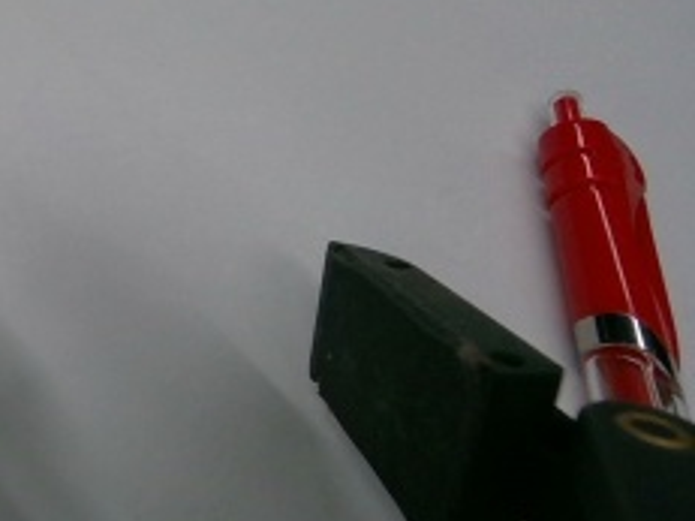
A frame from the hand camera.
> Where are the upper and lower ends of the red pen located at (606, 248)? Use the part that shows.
(567, 93) and (649, 413)
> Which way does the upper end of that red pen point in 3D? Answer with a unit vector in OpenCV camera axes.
x=0.00, y=-0.85, z=0.52
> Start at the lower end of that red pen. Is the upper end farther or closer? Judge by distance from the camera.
Farther
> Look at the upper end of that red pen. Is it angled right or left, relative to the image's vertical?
Left
